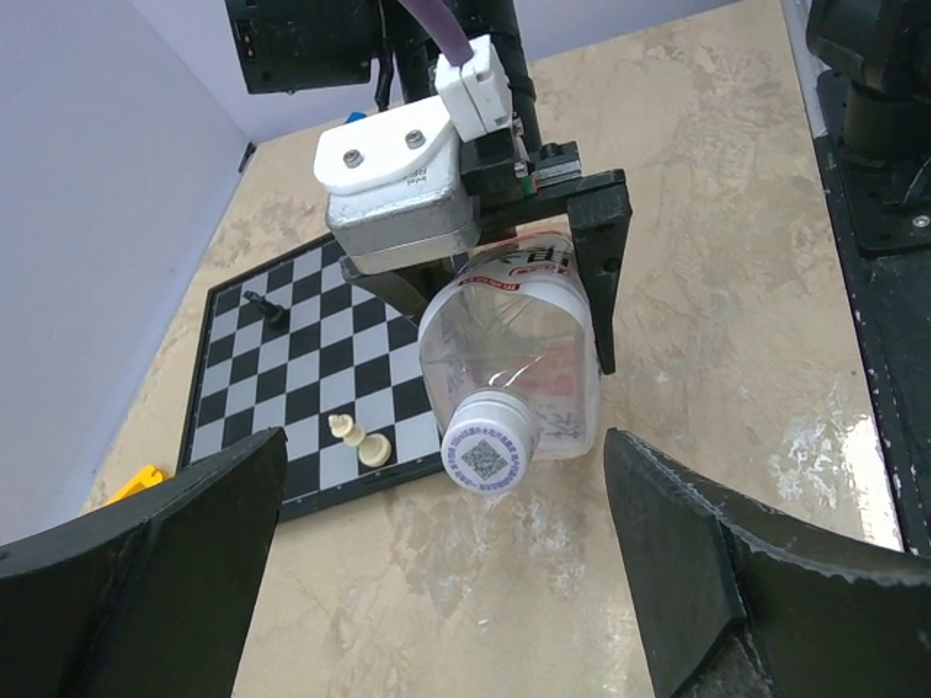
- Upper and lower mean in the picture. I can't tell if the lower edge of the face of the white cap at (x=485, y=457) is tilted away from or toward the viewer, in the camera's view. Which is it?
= Away from the viewer.
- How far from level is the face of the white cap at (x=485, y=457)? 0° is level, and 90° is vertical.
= 53°.
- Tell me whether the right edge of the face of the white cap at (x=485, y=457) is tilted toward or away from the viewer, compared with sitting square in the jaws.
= Toward the viewer.
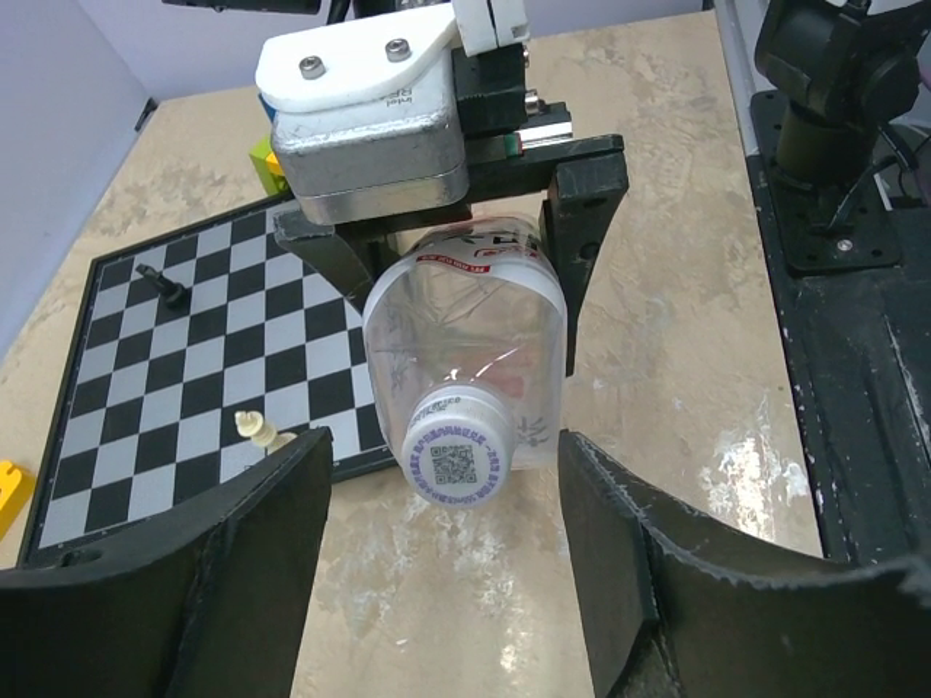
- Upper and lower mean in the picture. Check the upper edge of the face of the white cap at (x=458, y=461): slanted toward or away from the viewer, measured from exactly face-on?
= Toward the viewer.
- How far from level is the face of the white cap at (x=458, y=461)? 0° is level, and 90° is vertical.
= 50°.
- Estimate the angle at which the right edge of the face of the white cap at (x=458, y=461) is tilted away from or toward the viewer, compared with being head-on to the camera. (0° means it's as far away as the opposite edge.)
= Toward the viewer by 10°.
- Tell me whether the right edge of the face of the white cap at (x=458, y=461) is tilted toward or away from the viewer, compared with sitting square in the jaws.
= Toward the viewer.
